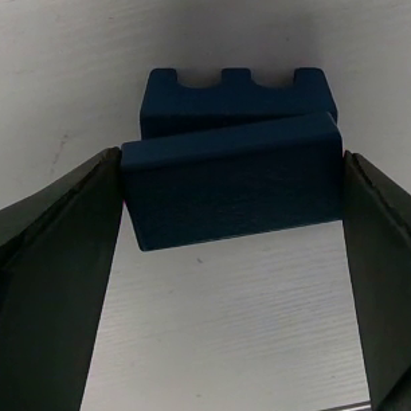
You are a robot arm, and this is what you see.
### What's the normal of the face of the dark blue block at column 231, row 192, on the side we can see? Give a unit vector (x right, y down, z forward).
(0.01, 0.60, -0.80)

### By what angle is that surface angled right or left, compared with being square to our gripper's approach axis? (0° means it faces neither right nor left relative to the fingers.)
6° right

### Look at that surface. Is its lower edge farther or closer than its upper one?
farther

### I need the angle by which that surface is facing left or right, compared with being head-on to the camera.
4° right

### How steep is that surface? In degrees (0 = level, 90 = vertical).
5°

